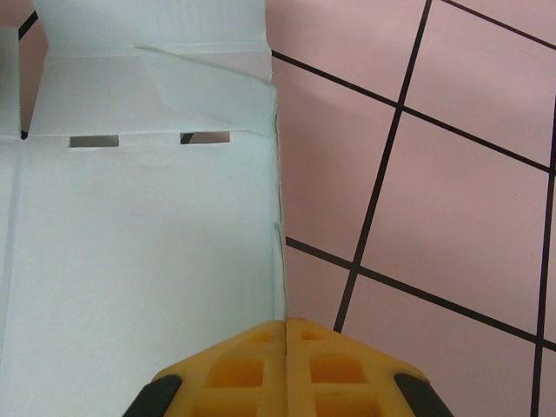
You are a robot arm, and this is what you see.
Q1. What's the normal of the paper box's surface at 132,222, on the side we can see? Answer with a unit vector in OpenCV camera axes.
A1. [0.12, -0.26, -0.96]

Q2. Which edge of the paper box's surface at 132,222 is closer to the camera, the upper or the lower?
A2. The lower edge

